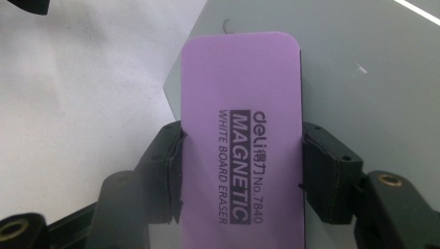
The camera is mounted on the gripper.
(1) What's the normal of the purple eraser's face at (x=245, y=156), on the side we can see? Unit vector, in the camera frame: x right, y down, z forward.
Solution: [-0.14, -0.03, -0.99]
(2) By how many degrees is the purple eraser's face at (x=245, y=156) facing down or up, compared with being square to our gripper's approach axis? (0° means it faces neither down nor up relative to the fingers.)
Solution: 20° up
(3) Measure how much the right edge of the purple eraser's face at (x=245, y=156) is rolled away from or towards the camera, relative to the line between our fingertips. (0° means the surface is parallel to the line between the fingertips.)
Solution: 8° towards the camera
